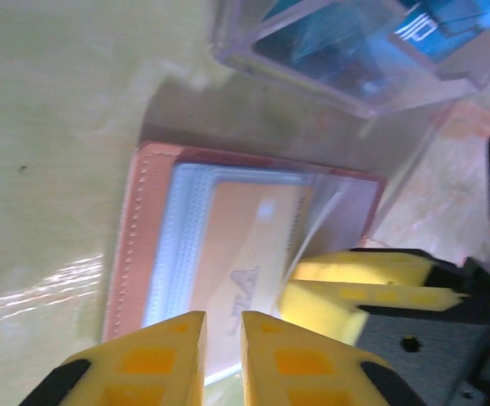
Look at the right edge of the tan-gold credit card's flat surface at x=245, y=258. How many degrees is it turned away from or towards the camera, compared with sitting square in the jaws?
38° away
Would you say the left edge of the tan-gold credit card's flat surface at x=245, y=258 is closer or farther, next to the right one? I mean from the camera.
Closer
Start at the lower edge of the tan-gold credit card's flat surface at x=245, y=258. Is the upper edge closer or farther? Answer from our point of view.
Closer
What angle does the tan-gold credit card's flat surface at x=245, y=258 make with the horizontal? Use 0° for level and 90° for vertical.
2°
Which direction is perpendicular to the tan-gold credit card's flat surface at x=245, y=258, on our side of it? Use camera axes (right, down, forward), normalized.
(0.65, 0.32, -0.69)
